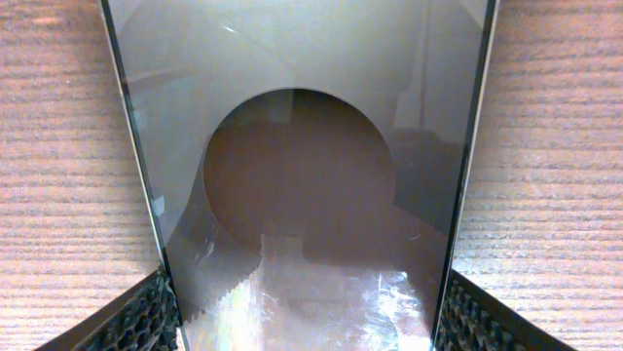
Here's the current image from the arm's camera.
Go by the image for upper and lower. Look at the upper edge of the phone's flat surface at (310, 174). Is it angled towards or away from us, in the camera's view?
Towards us.

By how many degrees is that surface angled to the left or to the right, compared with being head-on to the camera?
1° to the left.

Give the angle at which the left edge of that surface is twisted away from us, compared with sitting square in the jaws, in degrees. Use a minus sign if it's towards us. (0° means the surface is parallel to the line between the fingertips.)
0

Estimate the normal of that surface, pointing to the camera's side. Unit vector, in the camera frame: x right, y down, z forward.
(-0.01, 0.34, -0.94)

